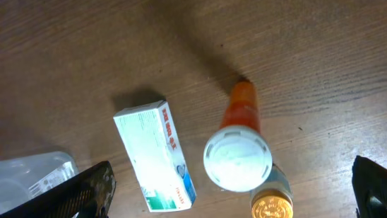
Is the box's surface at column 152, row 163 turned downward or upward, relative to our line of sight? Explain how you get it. Normal (right, down, forward): [-0.25, 0.31, -0.92]
Result: Down
